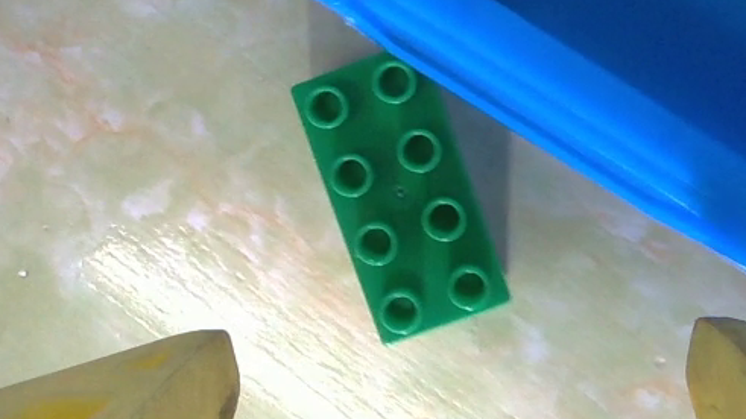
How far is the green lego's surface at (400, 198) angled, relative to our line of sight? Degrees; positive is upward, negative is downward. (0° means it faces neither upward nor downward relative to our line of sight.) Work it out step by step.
Normal (right, down, forward): x=-0.16, y=0.14, z=-0.98
Result: -7
